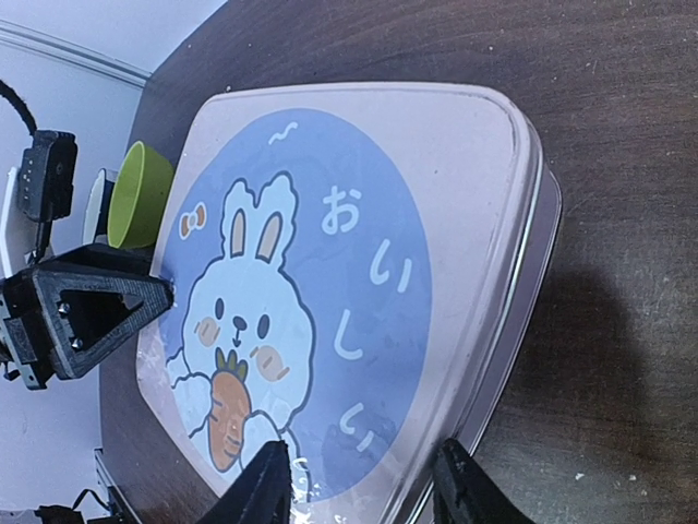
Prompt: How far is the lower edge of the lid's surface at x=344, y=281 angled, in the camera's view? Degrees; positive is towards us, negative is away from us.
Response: 5

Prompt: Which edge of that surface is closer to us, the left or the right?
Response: right

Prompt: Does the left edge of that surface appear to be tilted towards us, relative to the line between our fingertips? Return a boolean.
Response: false

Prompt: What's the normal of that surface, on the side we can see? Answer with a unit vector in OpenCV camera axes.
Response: [-0.61, -0.11, -0.79]

